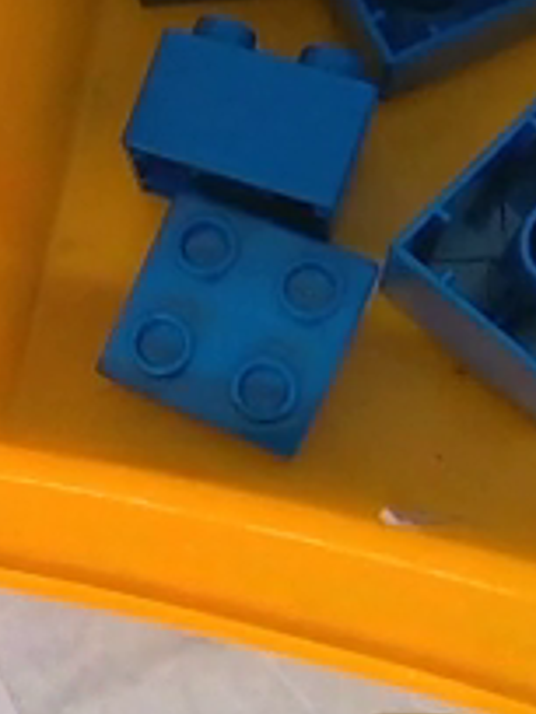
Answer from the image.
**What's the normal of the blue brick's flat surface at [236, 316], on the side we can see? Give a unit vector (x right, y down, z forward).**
[-0.01, -0.10, -0.99]

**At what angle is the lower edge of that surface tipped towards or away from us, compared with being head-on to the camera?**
7° towards us

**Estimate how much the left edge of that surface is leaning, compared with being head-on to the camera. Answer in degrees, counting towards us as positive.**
-2

